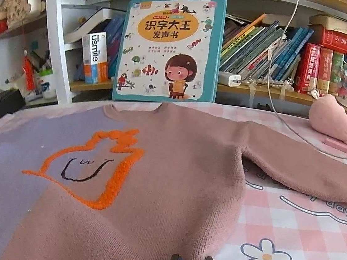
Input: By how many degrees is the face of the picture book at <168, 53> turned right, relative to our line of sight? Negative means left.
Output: -19
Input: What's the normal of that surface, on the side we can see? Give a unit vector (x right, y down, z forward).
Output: [-0.29, 0.03, -0.96]
